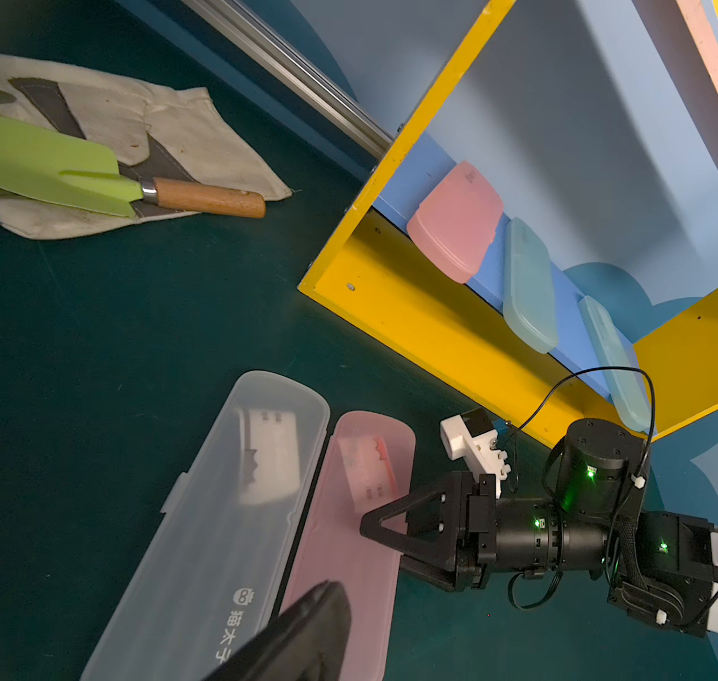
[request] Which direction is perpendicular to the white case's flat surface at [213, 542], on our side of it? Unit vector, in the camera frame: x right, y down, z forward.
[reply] (0.45, -0.52, -0.73)
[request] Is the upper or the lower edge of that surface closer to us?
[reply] the lower edge
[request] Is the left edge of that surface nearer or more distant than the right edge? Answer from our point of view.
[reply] nearer
